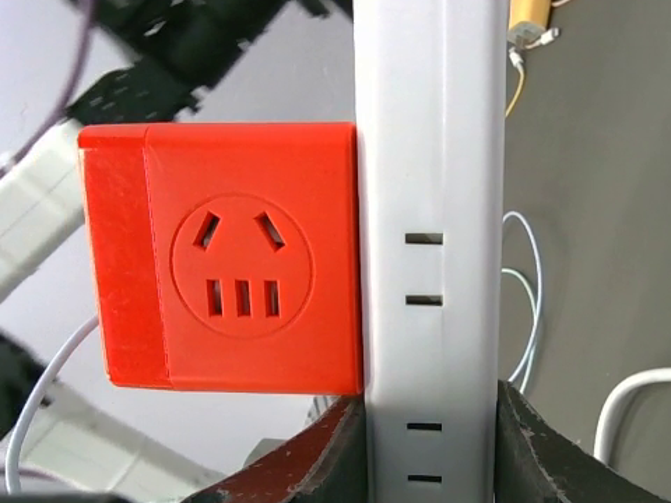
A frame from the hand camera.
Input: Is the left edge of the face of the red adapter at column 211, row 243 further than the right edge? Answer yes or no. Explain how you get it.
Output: Normal (right, down, forward): [-0.20, 0.13, -0.97]
Result: yes
